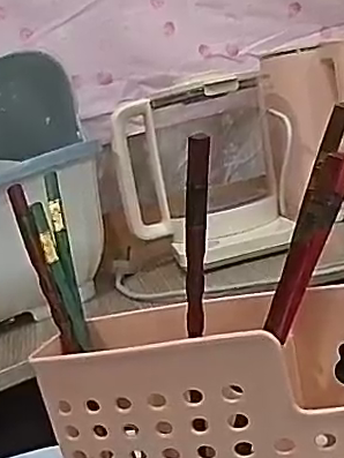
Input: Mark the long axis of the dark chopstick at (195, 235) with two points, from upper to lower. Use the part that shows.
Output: (199, 133) and (195, 337)
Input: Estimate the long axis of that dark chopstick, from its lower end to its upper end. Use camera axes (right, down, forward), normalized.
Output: x=-0.03, y=-0.93, z=-0.36
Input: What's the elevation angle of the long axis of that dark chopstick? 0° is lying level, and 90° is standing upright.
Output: 74 degrees
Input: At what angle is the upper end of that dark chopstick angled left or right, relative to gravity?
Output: right by 10 degrees
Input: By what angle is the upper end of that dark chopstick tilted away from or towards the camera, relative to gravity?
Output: towards by 13 degrees
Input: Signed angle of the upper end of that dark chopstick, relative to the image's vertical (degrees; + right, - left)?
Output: 1
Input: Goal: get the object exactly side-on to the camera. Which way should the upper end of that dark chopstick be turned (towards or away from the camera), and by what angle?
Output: turn it away from the camera by 22 degrees
